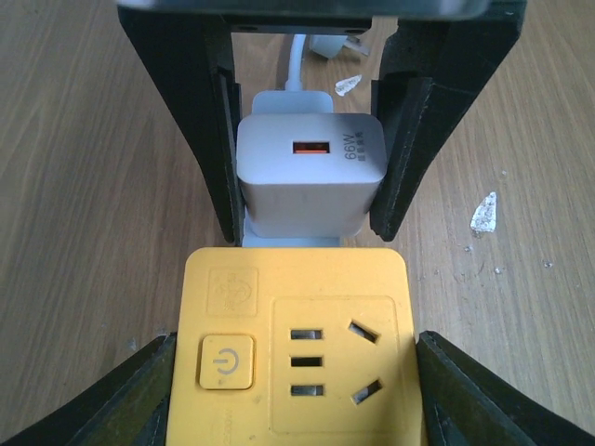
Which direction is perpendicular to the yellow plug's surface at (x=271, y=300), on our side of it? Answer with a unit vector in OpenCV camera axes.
x=0.03, y=-0.43, z=-0.90

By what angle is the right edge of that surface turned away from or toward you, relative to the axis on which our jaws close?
Away from me by 3°.

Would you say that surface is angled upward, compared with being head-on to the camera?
Yep.

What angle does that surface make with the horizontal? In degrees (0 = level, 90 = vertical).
3°.

